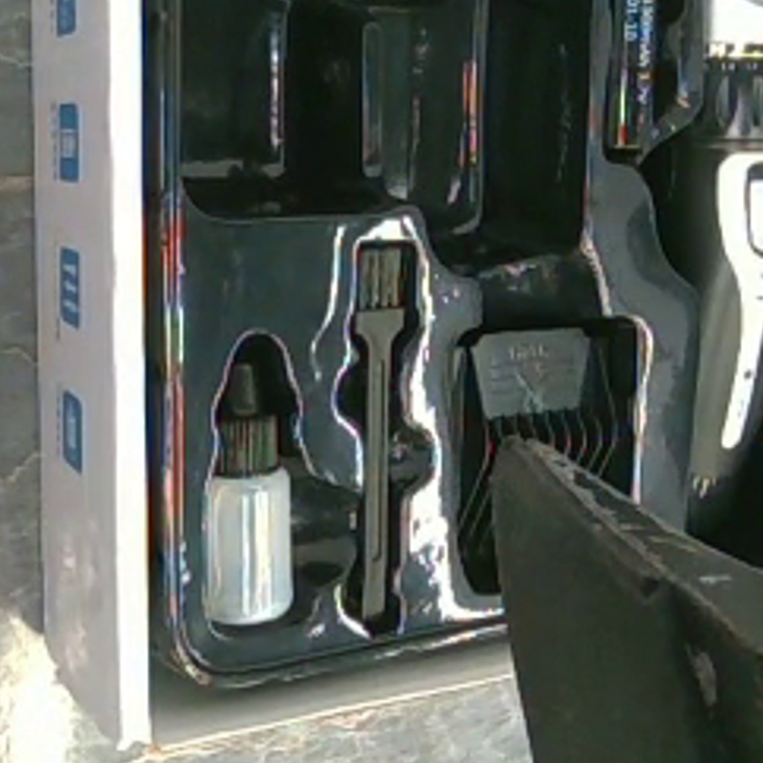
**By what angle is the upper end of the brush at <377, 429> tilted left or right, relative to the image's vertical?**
Right by 1°.

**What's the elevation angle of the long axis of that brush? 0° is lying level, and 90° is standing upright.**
0°.

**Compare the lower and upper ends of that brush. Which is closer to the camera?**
Upper.

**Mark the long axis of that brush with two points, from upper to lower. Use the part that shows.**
<380, 243> and <374, 620>

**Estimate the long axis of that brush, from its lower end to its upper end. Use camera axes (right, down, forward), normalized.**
[0.02, -0.98, -0.19]

